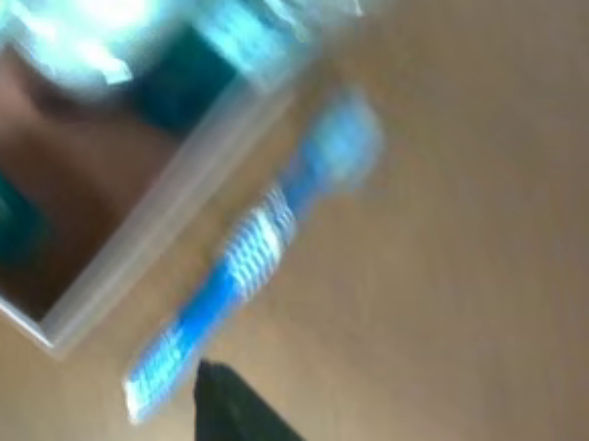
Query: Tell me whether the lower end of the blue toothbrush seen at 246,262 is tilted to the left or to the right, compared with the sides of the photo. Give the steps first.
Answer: Ends: lower 122,413; upper 375,103
Result: To the left
